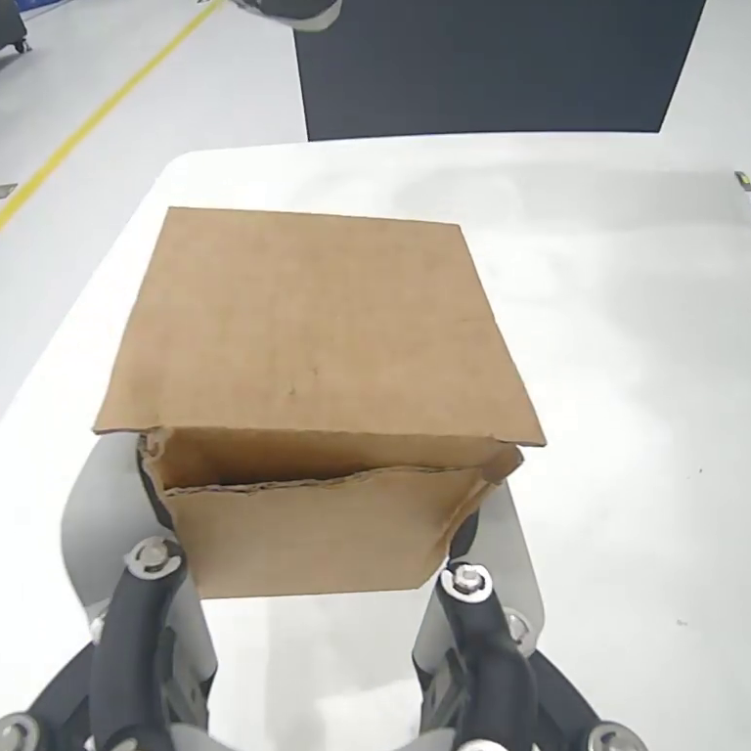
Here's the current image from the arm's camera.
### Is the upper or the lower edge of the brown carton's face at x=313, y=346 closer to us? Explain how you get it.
Normal (right, down, forward): x=0.16, y=-0.71, z=-0.69
Result: Lower

